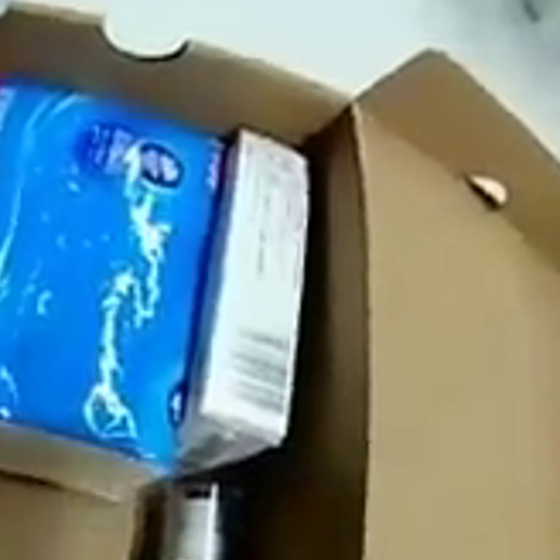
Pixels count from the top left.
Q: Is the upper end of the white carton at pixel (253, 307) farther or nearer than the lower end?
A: farther
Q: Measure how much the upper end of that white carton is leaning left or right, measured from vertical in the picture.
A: 7 degrees right
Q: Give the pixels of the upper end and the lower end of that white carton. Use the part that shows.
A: (271, 135) and (227, 481)
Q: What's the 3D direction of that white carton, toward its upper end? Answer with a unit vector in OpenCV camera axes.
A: x=0.11, y=-0.83, z=0.55
